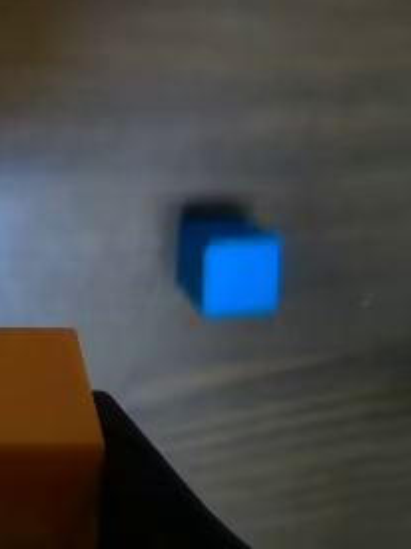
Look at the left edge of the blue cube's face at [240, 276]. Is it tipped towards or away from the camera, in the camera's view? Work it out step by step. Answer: Normal (right, down, forward): [0.34, 0.31, -0.89]
Result: towards the camera
